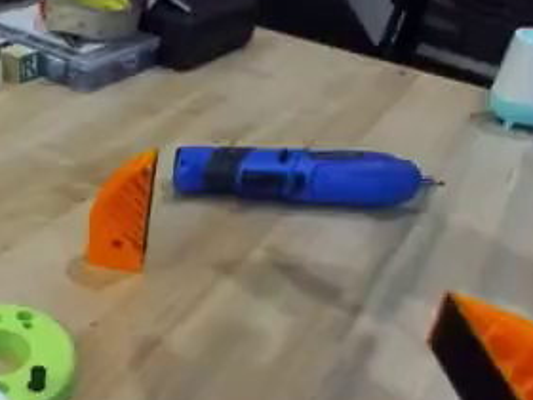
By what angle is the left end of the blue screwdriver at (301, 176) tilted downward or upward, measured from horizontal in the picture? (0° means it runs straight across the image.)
Upward by 4°.

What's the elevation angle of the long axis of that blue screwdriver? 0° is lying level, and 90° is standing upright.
2°.

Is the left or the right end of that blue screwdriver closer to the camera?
The left end.

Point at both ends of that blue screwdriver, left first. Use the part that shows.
(173, 167) and (440, 187)

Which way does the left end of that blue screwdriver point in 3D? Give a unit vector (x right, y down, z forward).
(-0.98, -0.09, -0.17)

